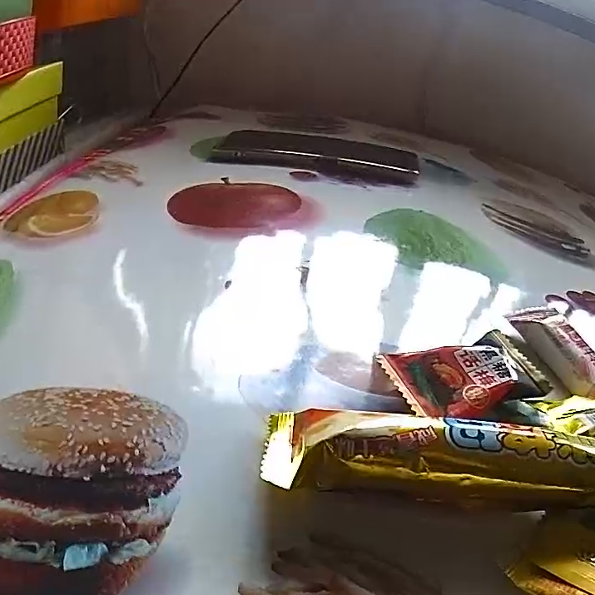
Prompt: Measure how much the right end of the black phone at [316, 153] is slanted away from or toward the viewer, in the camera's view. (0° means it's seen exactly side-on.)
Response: toward by 7°

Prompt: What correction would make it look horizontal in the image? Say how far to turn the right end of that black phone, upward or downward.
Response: turn it up by 8°

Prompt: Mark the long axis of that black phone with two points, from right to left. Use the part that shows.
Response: [419, 172] and [210, 144]

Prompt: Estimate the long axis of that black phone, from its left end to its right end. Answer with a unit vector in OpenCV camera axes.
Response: [0.98, 0.17, -0.10]

